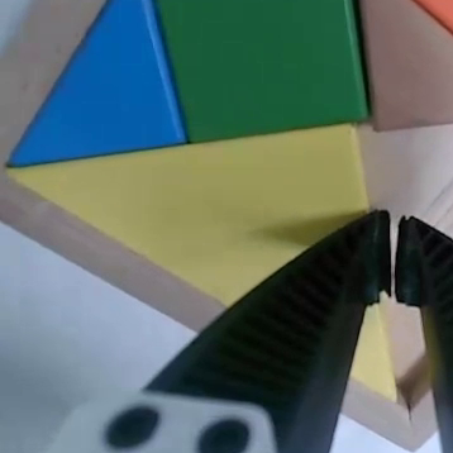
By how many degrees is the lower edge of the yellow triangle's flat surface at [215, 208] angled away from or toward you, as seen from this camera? 23 deg away
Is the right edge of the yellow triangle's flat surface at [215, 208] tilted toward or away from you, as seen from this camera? toward
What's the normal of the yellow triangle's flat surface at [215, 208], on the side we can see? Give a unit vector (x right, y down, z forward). (-0.19, 0.42, -0.89)
